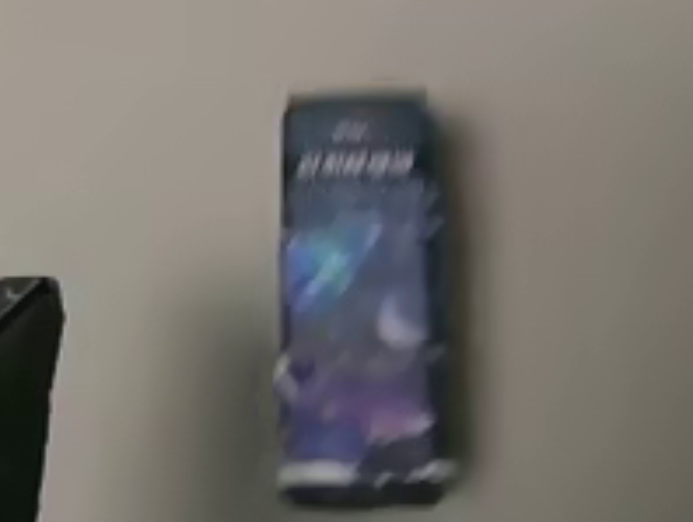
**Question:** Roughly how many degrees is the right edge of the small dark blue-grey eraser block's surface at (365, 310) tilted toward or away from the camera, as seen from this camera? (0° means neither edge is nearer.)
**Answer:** Toward by 4 degrees

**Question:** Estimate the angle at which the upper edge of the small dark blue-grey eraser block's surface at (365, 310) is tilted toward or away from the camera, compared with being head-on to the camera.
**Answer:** Away by 9 degrees

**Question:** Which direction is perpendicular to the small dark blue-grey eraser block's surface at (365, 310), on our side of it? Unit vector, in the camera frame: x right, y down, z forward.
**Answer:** (-0.08, -0.19, -0.98)

